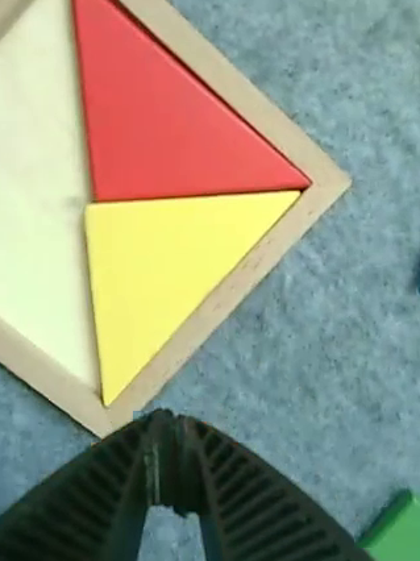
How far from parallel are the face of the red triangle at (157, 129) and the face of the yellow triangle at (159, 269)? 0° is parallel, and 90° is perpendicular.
2°.

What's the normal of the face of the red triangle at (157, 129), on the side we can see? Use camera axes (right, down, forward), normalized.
x=0.08, y=0.11, z=-0.99

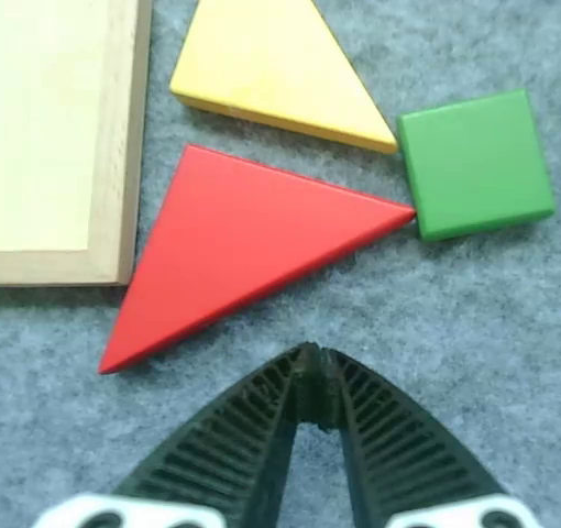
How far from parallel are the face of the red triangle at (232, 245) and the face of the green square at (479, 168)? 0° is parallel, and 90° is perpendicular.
3°.

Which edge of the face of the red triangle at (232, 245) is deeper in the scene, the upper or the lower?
Upper.

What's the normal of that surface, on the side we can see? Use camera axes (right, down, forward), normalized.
x=-0.24, y=-0.18, z=-0.95

